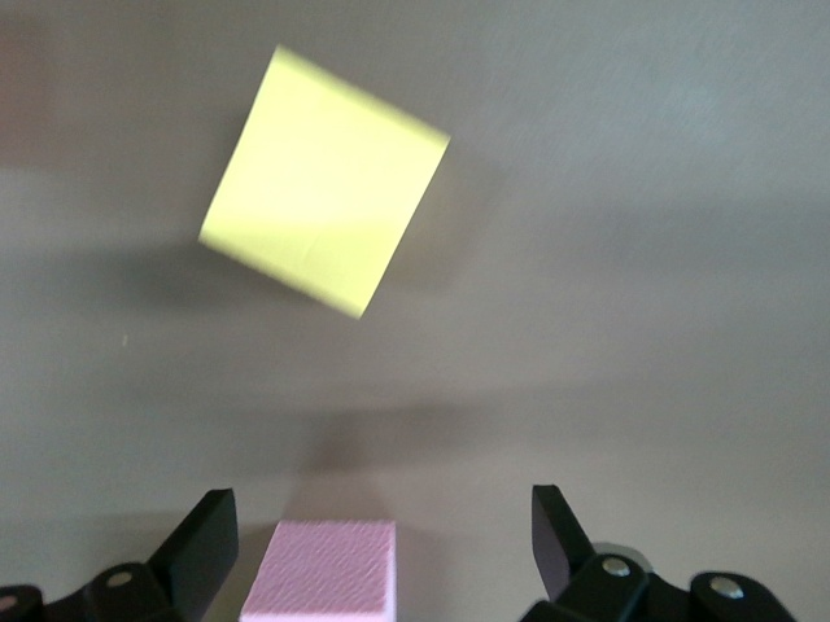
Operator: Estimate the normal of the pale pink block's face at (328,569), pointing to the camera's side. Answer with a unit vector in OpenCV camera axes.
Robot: (0.00, -1.00, -0.09)
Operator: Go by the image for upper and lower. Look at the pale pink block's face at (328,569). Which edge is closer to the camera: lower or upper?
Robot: the lower edge
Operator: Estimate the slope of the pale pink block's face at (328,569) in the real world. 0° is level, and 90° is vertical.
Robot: 82 degrees
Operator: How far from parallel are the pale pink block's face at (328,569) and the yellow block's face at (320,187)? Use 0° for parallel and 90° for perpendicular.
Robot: 80 degrees
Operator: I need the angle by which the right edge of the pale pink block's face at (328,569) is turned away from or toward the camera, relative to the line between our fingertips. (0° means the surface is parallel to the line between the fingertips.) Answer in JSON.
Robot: {"direction": "away", "degrees": 1}
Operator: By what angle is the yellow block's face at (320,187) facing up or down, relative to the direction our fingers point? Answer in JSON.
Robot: {"direction": "down", "degrees": 9}
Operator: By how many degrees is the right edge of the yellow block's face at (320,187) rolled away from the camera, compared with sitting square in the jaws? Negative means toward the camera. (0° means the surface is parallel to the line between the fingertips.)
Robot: 1
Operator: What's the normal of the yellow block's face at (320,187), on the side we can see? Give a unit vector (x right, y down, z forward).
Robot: (0.02, 0.27, -0.96)
